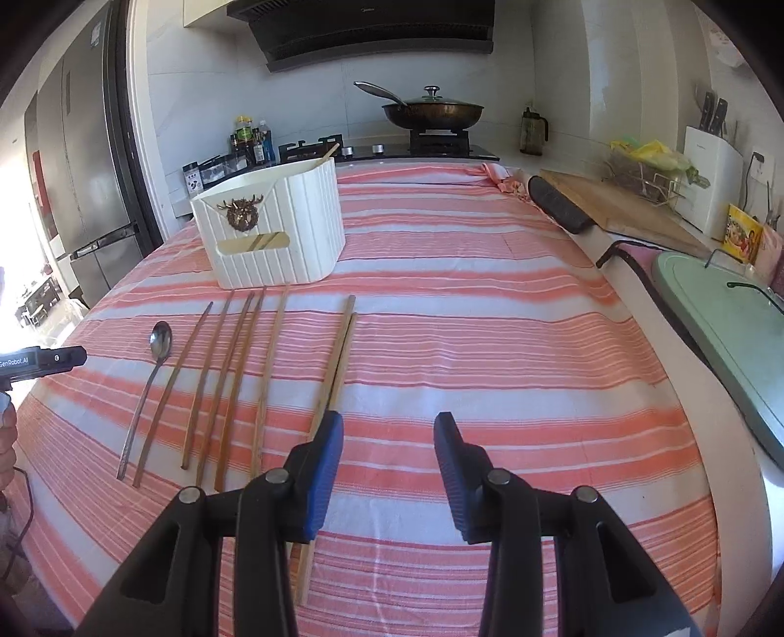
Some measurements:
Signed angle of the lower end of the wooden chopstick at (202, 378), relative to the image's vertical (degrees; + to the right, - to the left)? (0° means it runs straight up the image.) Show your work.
Ends: lower (183, 469); upper (232, 290)
Result: -15

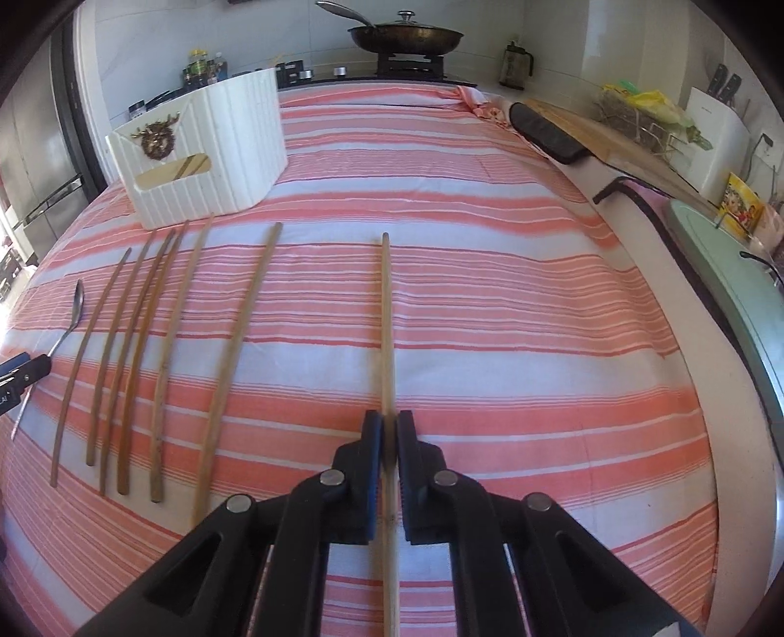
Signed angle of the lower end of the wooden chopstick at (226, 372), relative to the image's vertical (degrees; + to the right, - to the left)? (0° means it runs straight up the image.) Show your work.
Ends: lower (198, 527); upper (281, 223)
Result: -15

